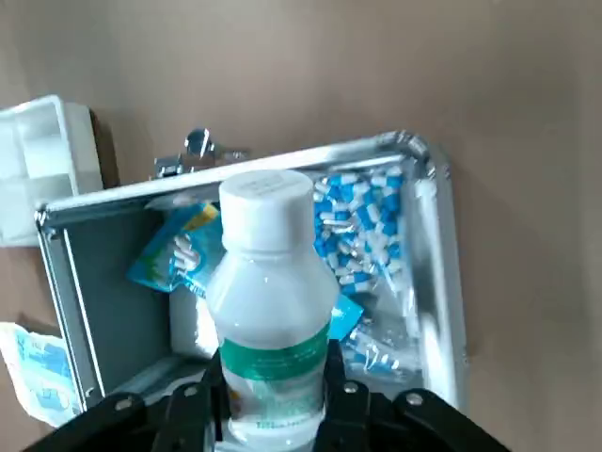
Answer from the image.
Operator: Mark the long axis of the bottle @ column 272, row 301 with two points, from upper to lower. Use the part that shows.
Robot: column 268, row 170 and column 276, row 451
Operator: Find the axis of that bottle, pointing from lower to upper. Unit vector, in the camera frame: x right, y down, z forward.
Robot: (0.00, -0.97, -0.26)
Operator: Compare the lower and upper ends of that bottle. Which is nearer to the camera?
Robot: the upper end
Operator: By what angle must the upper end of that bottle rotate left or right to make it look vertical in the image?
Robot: turn it right by 2°
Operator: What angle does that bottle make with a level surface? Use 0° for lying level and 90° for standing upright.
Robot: 5°
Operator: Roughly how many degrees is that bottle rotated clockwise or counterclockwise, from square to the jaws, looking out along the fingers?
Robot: 0°
